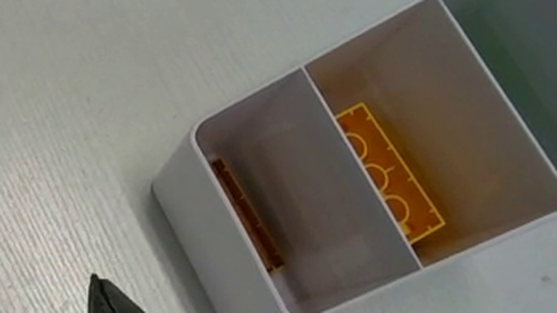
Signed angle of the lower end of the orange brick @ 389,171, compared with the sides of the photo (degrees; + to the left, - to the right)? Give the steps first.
Ends: lower 431,237; upper 349,107
Result: -32
